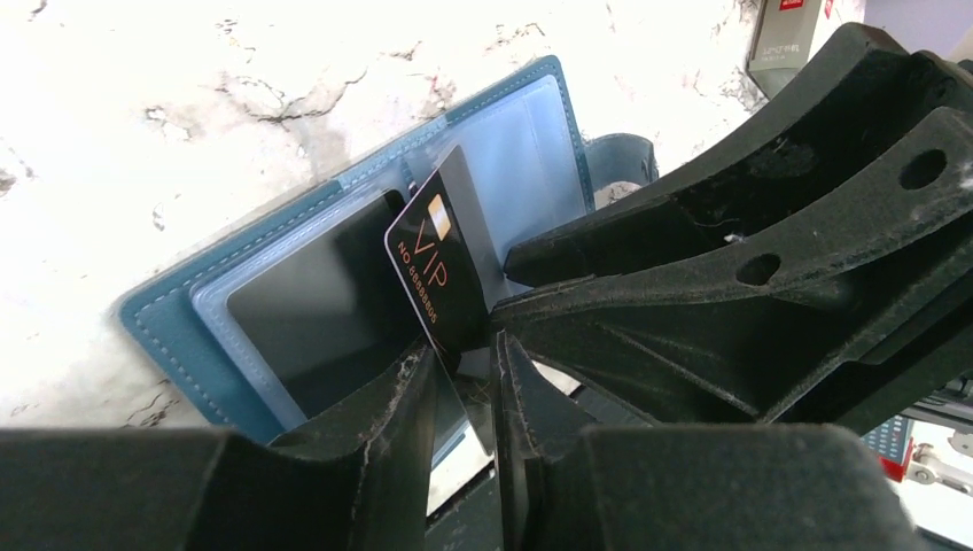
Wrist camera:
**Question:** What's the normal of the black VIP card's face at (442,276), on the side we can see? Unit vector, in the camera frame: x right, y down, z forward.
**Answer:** [0.90, -0.01, -0.43]

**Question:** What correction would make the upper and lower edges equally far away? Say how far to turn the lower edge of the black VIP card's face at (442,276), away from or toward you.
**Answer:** turn it away from me by 1 degree

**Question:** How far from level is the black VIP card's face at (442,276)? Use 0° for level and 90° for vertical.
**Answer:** 23 degrees

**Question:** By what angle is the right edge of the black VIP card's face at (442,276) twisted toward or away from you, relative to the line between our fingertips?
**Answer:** away by 64 degrees

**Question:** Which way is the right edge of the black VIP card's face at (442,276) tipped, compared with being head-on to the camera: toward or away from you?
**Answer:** away

